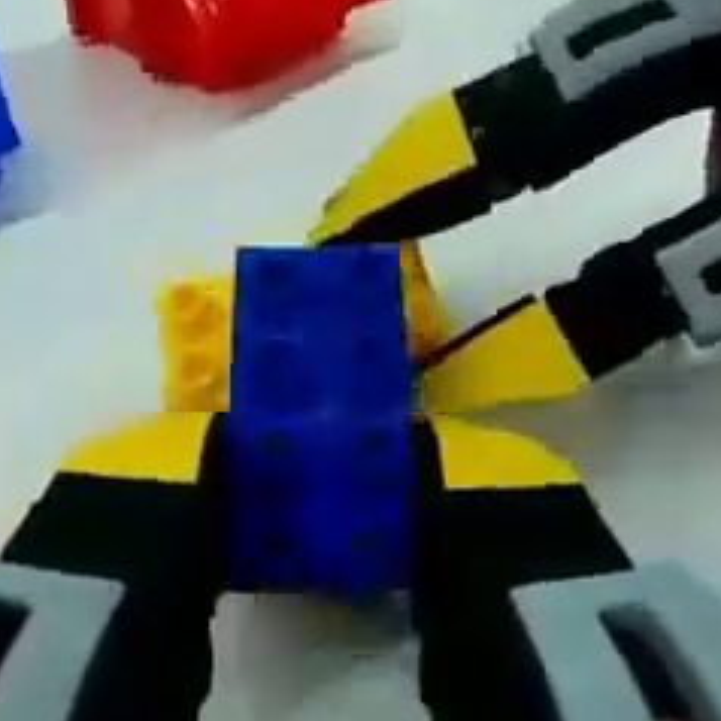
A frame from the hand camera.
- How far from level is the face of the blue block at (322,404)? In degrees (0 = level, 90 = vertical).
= 24°
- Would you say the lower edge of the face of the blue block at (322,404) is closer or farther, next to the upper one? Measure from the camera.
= Closer
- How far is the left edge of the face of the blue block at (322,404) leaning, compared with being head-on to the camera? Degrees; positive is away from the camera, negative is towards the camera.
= -5
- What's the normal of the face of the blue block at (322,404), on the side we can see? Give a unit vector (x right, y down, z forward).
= [0.14, -0.27, -0.95]
